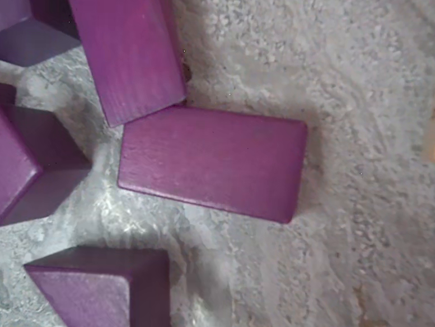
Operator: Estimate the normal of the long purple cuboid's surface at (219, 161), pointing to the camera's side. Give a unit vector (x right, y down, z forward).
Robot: (-0.26, 0.01, -0.97)
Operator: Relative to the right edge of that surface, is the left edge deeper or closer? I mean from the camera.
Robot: Deeper.
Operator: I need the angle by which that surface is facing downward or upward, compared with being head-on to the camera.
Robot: 0°.
